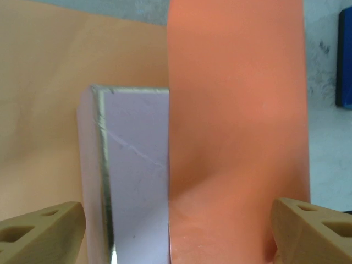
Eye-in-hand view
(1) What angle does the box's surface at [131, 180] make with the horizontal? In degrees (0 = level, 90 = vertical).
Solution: 3°
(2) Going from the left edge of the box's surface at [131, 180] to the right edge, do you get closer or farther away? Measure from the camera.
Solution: farther away
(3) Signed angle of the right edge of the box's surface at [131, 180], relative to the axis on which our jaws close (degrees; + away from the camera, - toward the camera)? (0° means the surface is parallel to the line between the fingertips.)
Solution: 30
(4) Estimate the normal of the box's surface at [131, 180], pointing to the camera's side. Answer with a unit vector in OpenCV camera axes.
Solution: x=0.51, y=0.05, z=-0.86
